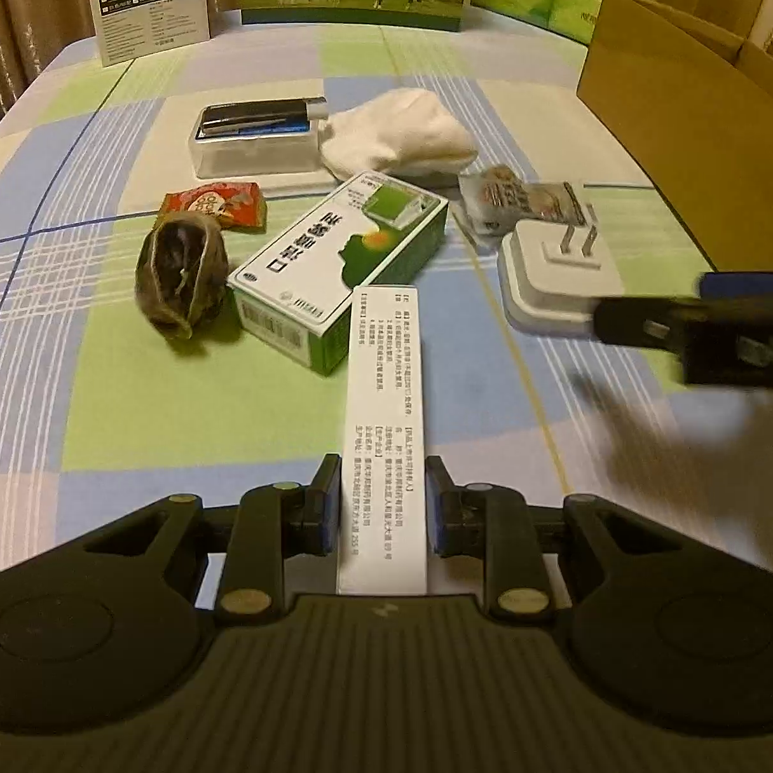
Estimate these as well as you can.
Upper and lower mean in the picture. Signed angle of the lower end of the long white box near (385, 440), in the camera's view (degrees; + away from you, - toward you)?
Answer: -26
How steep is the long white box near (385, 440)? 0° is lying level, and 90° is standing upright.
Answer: 1°.
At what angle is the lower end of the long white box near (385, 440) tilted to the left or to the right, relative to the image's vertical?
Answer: 0°.
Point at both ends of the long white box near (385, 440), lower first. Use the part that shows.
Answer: (386, 595) and (384, 285)
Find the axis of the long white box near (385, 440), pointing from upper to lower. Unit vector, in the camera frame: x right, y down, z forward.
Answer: x=0.01, y=0.87, z=-0.50
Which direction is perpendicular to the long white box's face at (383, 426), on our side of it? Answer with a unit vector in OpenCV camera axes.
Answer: x=0.05, y=-0.51, z=-0.86
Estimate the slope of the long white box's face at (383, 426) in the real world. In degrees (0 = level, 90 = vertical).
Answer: 2°.
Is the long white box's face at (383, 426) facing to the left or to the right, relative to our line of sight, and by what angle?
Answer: 3° right.
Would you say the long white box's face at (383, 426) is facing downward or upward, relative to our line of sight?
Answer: Up.
